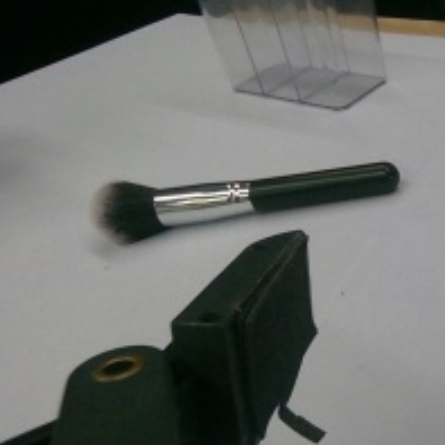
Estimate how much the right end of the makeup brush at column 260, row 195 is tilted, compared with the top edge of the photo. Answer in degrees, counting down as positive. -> -8
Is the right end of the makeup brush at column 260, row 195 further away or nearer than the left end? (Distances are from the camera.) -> nearer
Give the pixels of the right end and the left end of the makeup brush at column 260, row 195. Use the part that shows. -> column 399, row 175 and column 96, row 220
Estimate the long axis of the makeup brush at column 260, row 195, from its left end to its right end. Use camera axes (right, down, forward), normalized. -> (0.91, -0.16, -0.38)
